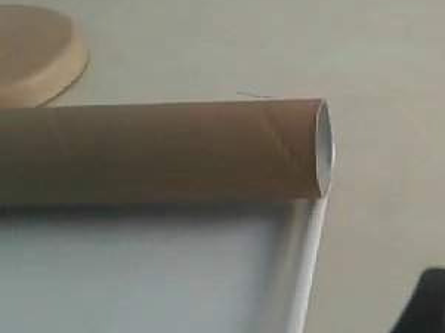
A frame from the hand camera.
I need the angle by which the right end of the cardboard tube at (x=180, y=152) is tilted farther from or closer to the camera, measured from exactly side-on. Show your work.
Ends: right (x=333, y=148); left (x=0, y=157)
Axis, left to right (right, down, forward): (0.96, -0.02, -0.28)
Result: closer by 20 deg
